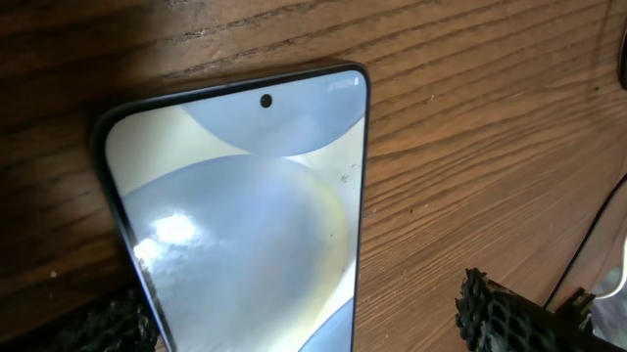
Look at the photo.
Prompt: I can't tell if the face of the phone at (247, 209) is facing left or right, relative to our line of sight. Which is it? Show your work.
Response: Normal (right, down, forward): (0.53, 0.35, -0.77)
Result: Right.

